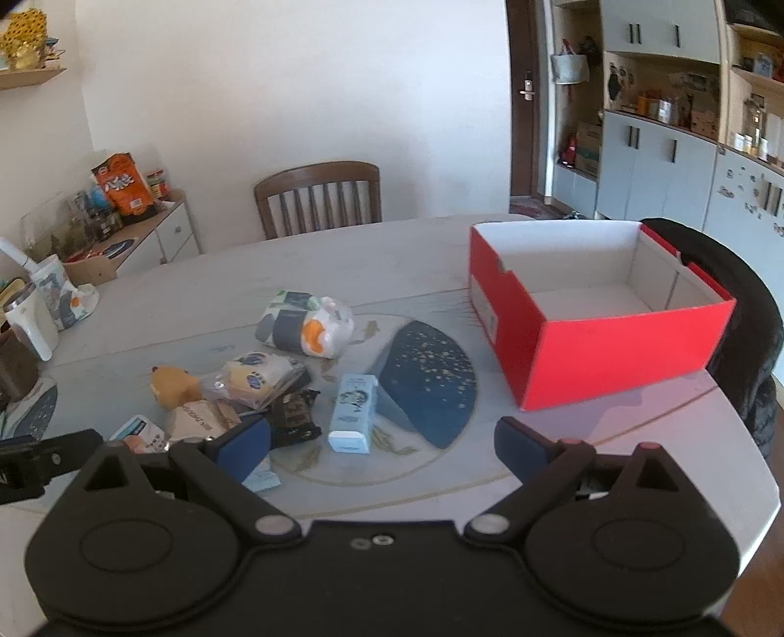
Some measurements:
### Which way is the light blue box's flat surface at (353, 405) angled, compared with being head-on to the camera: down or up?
Up.

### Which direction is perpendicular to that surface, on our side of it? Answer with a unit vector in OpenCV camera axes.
x=0.00, y=-0.84, z=-0.54

